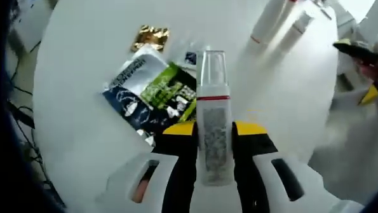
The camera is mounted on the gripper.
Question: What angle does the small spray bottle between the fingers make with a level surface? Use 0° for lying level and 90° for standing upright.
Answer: 14°

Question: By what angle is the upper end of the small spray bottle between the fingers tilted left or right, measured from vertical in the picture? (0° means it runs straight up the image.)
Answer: left by 3°

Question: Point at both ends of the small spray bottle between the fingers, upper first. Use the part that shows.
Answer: (210, 50) and (217, 185)

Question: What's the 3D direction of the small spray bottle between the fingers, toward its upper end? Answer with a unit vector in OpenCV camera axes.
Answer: (-0.02, -1.00, 0.04)

